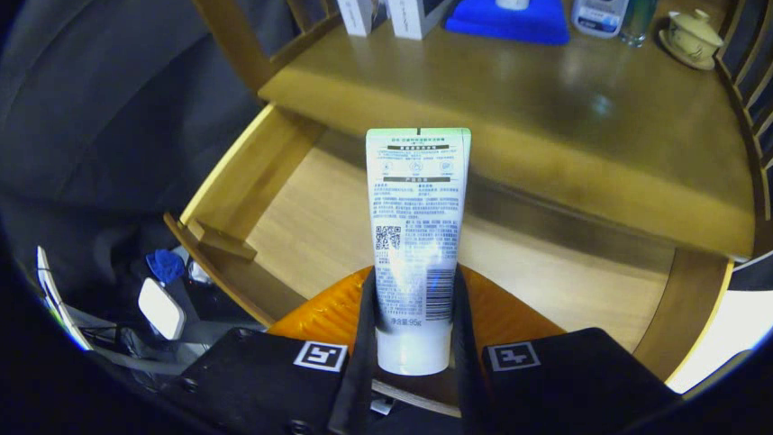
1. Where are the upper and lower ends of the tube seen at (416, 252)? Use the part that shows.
(419, 126) and (412, 375)
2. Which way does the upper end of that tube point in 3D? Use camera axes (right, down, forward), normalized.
[0.01, -0.96, -0.27]
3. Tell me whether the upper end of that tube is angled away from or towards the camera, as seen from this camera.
Towards
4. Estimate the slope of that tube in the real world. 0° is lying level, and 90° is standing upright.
33°
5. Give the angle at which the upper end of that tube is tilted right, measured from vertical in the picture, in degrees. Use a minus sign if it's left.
2
